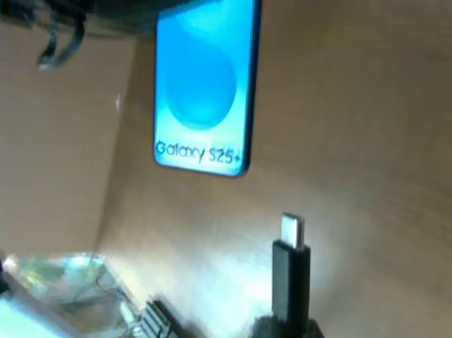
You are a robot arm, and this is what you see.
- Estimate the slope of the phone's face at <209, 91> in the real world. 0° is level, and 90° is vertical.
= 25°
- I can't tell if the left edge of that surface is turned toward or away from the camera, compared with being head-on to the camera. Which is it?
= away from the camera
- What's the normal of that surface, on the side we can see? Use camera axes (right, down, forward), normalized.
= x=-0.55, y=0.11, z=-0.83
